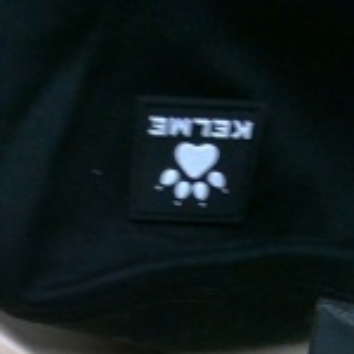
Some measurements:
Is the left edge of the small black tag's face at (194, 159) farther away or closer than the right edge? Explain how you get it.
Normal (right, down, forward): [0.16, 0.21, -0.96]
Result: Closer.
